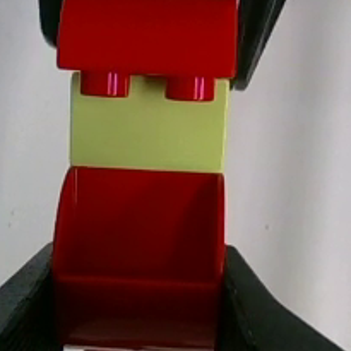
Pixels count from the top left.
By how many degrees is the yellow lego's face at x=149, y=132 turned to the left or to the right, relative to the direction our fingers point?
1° right

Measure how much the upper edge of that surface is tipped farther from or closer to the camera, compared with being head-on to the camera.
4° closer

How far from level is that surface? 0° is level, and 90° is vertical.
47°

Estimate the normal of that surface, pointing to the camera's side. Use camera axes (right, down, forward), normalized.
(0.01, 0.14, -0.99)

